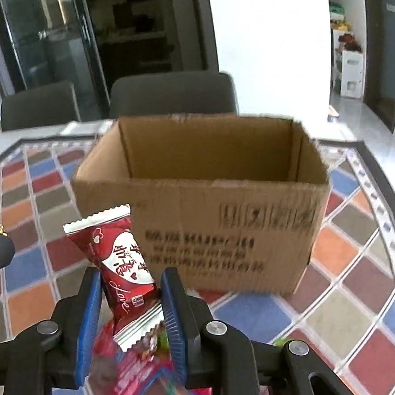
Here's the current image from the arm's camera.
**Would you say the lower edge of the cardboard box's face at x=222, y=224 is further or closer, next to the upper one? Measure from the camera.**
Further

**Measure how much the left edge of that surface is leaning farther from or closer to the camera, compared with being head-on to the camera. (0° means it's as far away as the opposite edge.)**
5 degrees farther from the camera

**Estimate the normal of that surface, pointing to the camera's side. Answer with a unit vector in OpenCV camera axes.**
x=-0.13, y=0.61, z=-0.78

